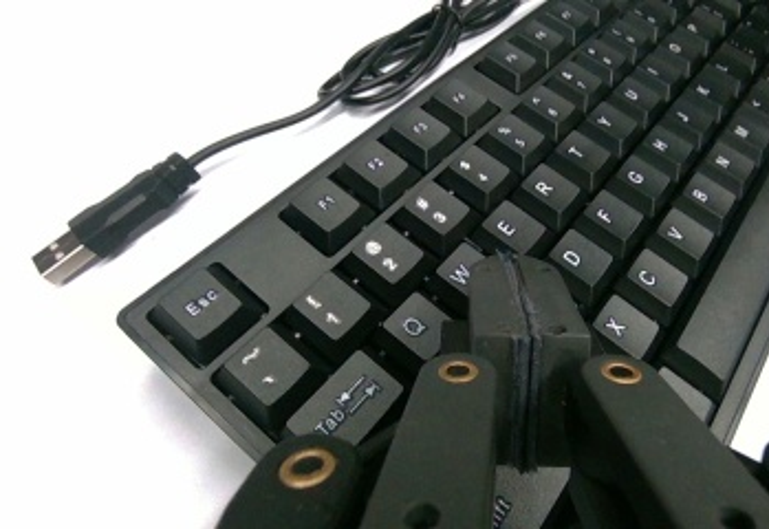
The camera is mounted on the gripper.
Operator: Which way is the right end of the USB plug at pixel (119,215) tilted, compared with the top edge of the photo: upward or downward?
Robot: upward
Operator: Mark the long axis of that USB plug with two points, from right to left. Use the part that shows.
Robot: (187,163) and (41,274)
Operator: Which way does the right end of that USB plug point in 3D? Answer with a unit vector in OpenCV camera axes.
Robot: [0.65, -0.71, 0.28]
